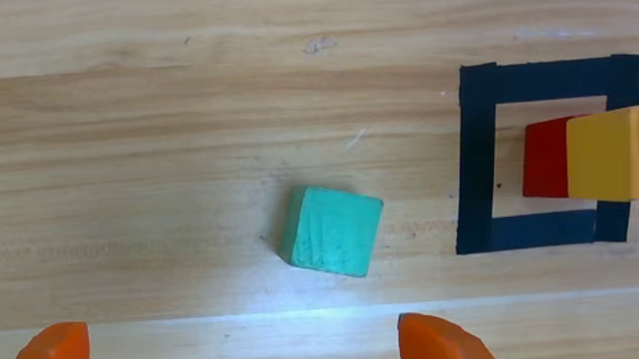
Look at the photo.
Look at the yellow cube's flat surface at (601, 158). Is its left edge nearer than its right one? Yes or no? No
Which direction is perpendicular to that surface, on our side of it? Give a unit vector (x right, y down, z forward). [-0.96, 0.15, -0.22]
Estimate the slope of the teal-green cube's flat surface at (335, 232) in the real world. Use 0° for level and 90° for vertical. 0°
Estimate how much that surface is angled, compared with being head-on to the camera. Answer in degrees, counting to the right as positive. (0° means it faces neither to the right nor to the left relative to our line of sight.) 14
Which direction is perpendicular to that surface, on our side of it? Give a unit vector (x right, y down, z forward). [0.21, -0.03, -0.98]
